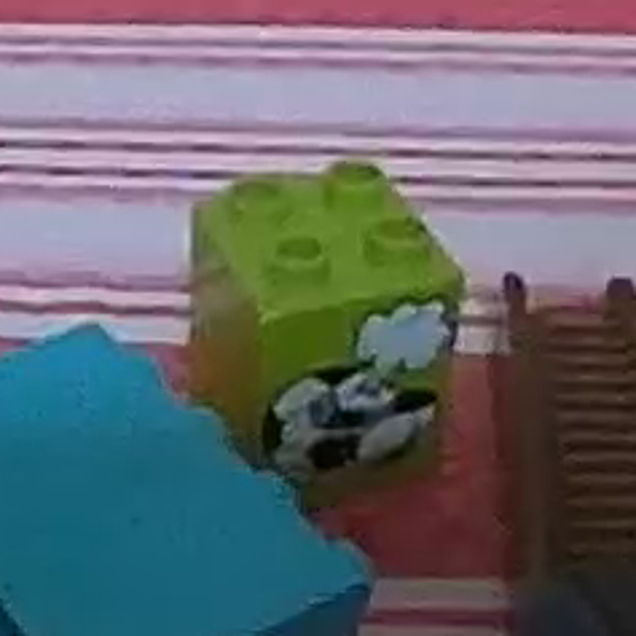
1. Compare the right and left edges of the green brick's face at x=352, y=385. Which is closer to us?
left
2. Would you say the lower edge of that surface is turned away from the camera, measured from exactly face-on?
yes
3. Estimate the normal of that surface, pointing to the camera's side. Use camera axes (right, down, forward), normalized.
[0.36, 0.54, -0.76]
